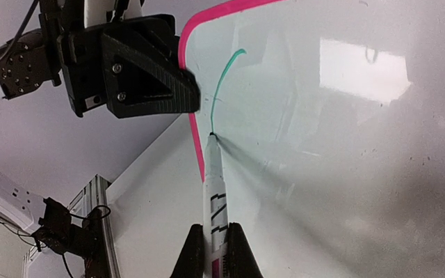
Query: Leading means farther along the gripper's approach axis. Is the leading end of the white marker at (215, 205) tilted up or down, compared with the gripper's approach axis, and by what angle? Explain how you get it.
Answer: Ends: upper (213, 133); lower (217, 277)
Axis, lower to upper (right, down, forward): (-0.05, -0.63, 0.78)
Fingers: (-0.02, -0.54, 0.84)
Result: 6° up
